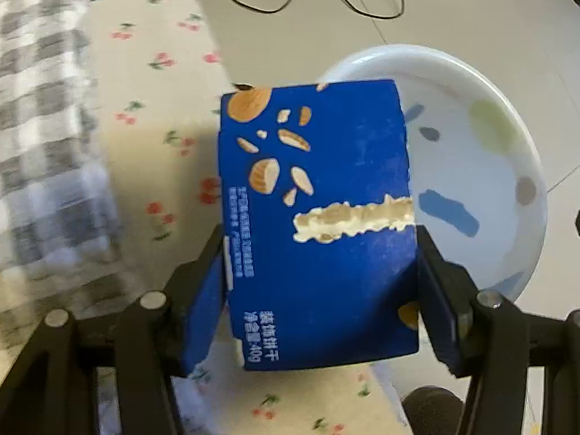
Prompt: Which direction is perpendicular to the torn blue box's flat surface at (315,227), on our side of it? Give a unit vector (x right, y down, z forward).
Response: [-0.03, -0.03, -1.00]

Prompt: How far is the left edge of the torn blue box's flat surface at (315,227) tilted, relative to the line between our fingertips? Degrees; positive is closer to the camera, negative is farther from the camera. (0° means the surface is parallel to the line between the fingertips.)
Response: 3

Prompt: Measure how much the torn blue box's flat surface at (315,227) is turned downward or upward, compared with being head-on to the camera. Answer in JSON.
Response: {"direction": "none", "degrees": 0}

